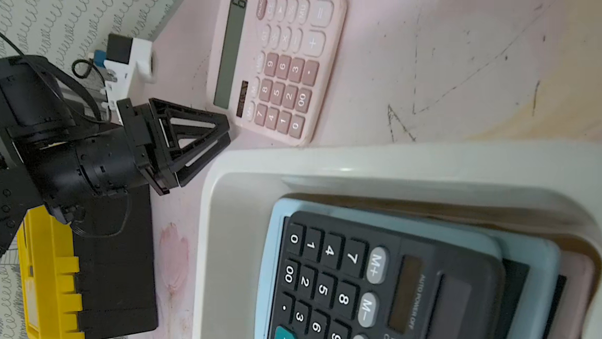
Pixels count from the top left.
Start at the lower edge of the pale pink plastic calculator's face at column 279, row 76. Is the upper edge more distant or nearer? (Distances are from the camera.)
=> More distant.
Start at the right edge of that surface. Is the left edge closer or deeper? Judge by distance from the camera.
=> Deeper.
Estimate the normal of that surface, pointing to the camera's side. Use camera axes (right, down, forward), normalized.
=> x=-0.61, y=-0.12, z=-0.79
